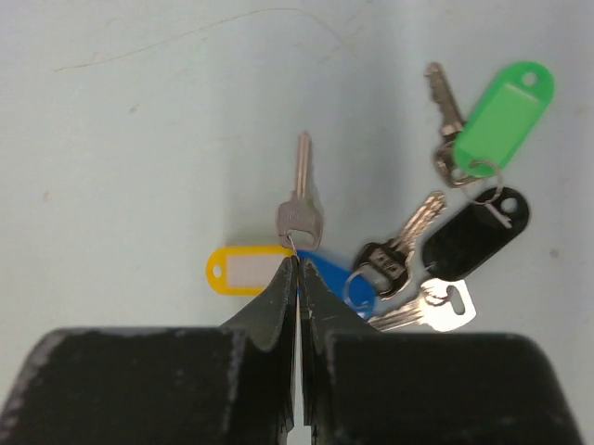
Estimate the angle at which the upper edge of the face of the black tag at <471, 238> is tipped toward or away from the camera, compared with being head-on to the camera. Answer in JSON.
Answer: {"direction": "toward", "degrees": 6}
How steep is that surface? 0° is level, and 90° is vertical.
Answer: 1 degree
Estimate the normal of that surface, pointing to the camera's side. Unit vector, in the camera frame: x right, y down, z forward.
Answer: [-0.27, 0.05, -0.96]
